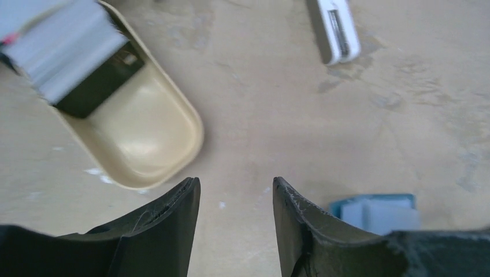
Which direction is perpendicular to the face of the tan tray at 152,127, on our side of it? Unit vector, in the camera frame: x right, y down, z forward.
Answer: [0.18, -0.07, -0.98]
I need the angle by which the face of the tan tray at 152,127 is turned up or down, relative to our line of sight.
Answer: 7 degrees up.
